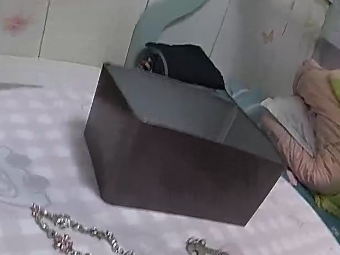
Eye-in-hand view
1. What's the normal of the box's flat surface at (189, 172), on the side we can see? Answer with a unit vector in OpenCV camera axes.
(0.33, 0.53, -0.78)
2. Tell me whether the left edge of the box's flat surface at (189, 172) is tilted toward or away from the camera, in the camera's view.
toward
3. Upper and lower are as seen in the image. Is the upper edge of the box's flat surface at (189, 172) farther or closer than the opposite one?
closer
